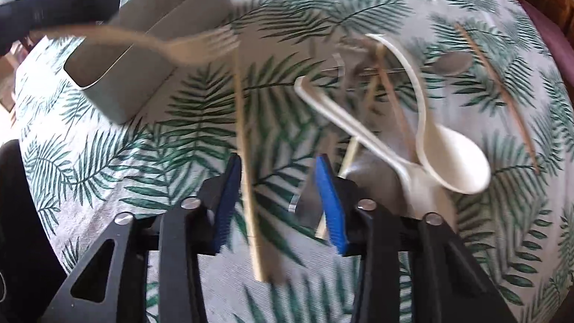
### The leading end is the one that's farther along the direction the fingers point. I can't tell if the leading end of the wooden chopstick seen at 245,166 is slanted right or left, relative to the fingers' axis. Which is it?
Left.

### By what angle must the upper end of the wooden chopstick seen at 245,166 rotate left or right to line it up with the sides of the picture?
Turn it right by 6 degrees.

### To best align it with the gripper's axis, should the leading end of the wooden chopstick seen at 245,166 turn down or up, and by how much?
Turn it down by 37 degrees.

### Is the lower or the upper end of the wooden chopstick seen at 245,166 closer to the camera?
Lower.

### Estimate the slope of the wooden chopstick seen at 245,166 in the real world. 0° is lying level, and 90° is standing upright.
0 degrees.

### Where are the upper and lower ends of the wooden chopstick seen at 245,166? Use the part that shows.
236,48 and 261,282

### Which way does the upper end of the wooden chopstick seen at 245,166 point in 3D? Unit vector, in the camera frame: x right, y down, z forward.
x=-0.18, y=-0.90, z=0.39

